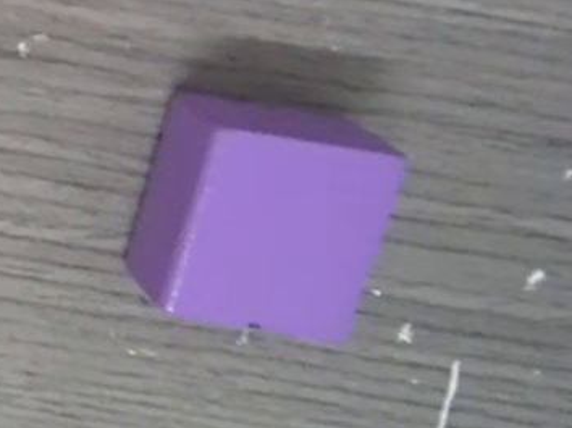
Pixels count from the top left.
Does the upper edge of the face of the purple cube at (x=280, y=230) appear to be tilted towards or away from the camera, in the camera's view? towards
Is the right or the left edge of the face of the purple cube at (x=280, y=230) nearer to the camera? left
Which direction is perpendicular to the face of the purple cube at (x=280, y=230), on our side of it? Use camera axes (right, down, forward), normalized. (0.46, 0.39, -0.80)
